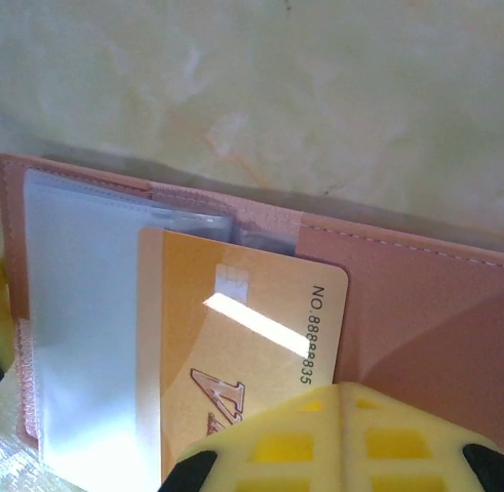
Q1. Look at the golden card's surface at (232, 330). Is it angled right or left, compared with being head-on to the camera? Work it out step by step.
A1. Normal (right, down, forward): (-0.47, 0.18, -0.86)
Result: left

